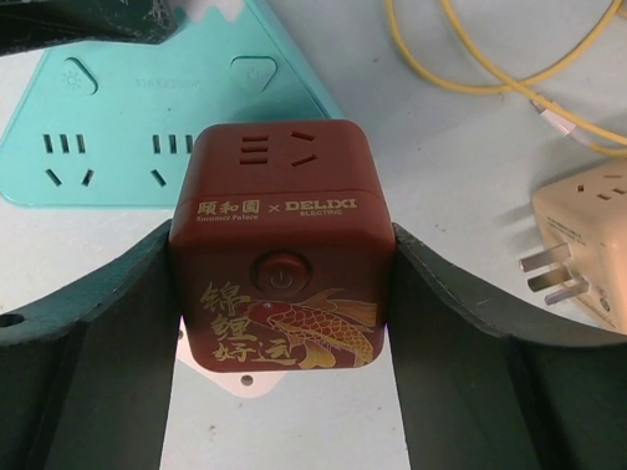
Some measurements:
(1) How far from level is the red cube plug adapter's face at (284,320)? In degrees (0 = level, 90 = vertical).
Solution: 15°
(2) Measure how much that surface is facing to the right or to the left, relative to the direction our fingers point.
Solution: 1° right
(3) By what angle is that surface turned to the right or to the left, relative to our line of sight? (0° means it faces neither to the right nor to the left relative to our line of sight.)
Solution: 1° right
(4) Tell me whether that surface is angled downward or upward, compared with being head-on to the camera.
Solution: Down
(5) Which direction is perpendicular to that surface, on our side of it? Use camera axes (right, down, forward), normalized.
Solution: x=0.06, y=0.57, z=-0.82
